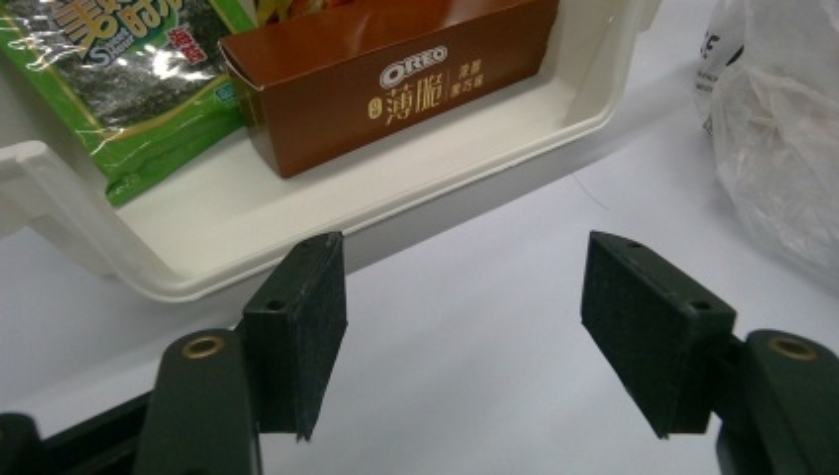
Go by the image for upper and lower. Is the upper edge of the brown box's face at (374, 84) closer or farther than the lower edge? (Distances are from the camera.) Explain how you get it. Normal (right, down, forward): (0.58, 0.65, -0.49)
Result: closer
